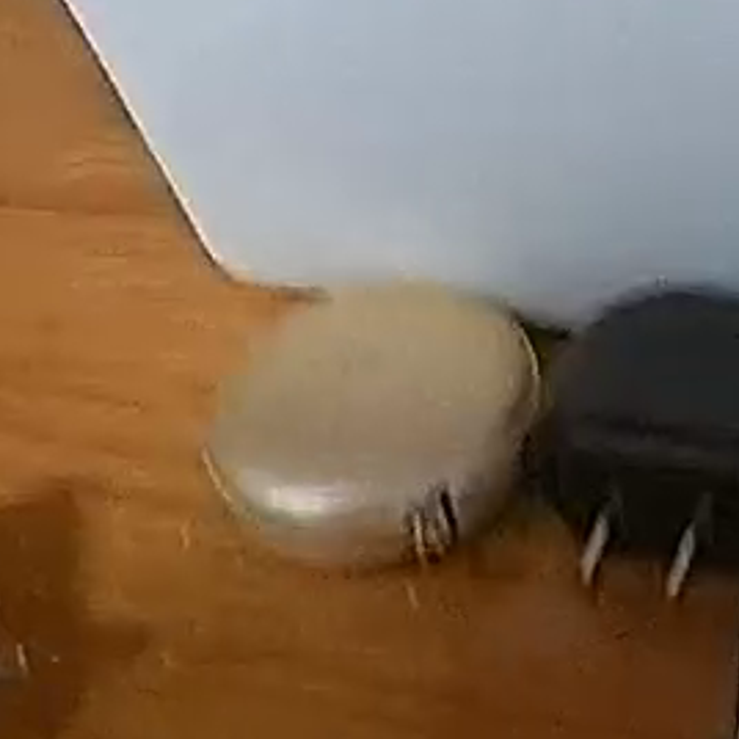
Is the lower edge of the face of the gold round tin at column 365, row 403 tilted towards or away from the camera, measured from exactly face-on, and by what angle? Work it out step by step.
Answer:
Normal (right, down, forward): x=-0.24, y=-0.69, z=-0.68
Result: 44° towards the camera
